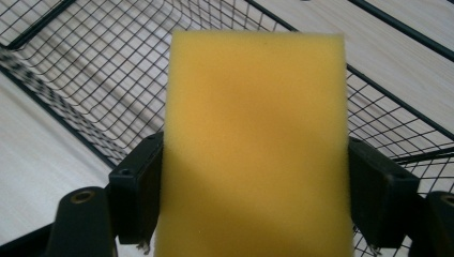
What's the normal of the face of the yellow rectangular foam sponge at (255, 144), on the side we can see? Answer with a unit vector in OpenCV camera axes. (0.00, -0.11, -0.99)
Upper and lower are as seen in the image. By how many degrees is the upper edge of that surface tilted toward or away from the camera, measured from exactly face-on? Away by 3°.
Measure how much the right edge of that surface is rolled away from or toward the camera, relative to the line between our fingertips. 0°.
